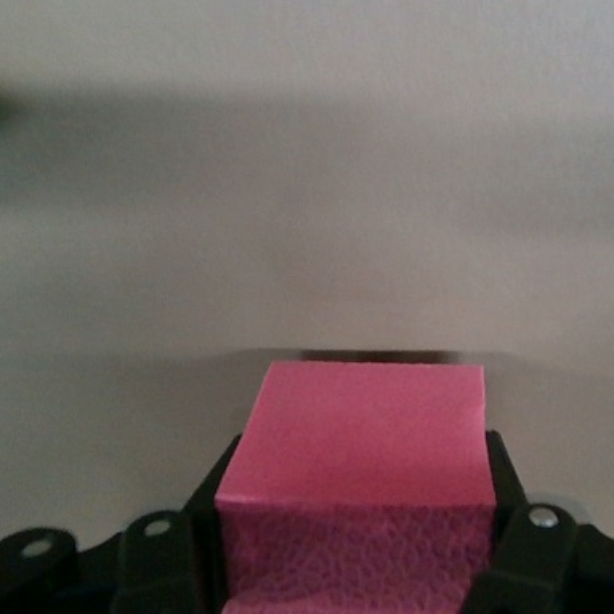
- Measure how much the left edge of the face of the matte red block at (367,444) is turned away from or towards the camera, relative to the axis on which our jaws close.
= Towards the camera by 1°
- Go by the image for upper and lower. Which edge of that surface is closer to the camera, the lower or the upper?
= The lower edge
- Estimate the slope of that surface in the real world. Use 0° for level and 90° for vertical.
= 88°
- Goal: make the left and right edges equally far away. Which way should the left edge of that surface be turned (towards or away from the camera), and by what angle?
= Turn it towards the camera by 2°
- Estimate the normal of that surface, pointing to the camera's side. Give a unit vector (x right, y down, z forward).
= (-0.05, -0.91, -0.41)
